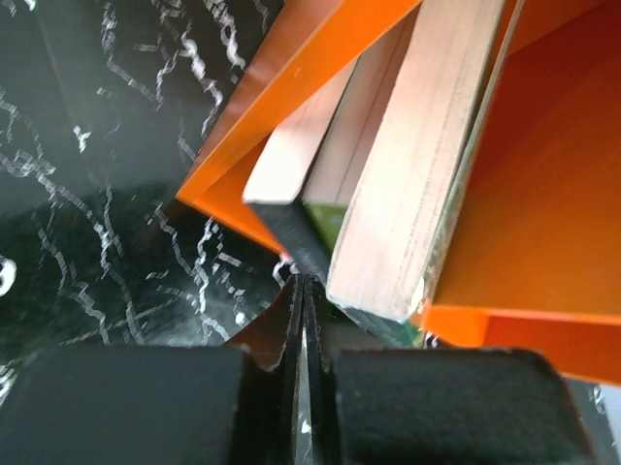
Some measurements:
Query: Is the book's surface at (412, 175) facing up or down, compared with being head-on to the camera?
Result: Up
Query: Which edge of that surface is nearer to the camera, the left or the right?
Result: Right
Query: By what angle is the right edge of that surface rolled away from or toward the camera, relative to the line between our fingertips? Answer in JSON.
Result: {"direction": "toward", "degrees": 26}
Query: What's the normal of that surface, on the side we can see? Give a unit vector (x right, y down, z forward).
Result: (-0.43, -0.31, -0.85)
